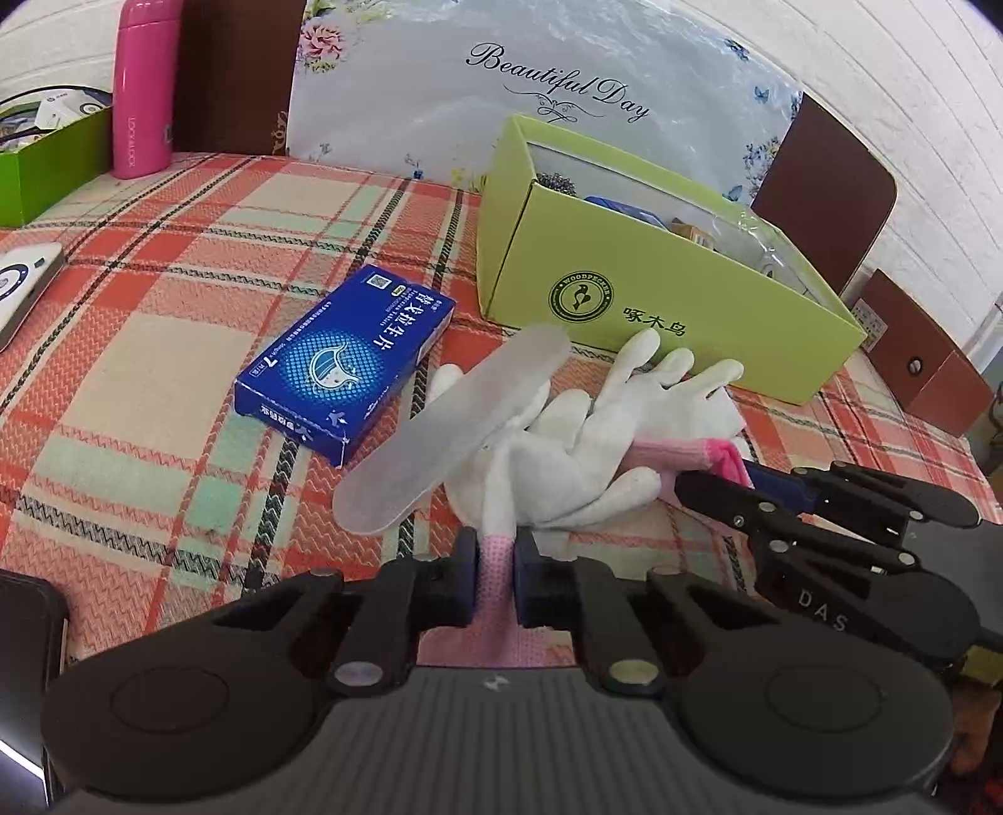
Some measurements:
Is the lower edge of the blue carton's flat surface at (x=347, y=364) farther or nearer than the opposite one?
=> nearer
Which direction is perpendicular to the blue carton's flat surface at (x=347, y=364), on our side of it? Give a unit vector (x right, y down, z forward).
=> [0.32, -0.64, -0.70]
